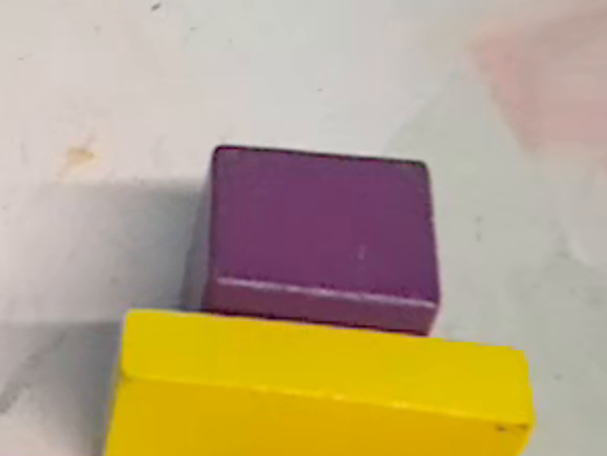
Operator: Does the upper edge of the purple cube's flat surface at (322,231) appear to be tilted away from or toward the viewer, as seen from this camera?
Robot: away
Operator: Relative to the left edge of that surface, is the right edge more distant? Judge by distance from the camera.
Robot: yep
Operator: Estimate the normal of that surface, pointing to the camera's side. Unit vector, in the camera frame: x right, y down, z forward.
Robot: [0.19, -0.80, -0.57]
